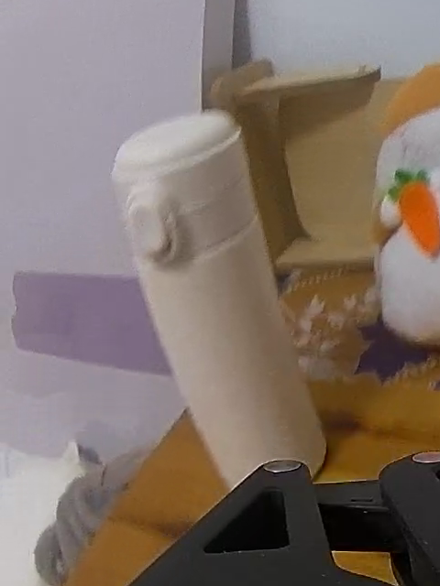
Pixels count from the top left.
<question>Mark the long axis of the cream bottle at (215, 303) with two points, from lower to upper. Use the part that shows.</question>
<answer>(277, 483) and (177, 117)</answer>
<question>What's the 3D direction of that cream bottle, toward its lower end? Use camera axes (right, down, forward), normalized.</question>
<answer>[0.25, 0.86, 0.45]</answer>
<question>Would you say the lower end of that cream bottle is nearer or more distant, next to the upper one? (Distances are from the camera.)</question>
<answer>More distant.</answer>
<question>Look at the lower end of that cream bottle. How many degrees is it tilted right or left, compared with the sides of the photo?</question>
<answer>15 degrees right.</answer>
